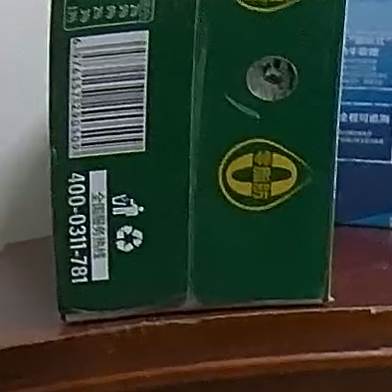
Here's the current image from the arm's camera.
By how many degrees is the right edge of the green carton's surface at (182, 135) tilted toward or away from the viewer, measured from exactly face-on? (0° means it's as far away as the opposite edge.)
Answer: 0 degrees
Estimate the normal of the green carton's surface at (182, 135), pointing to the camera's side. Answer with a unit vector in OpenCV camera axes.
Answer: x=0.02, y=0.07, z=-1.00
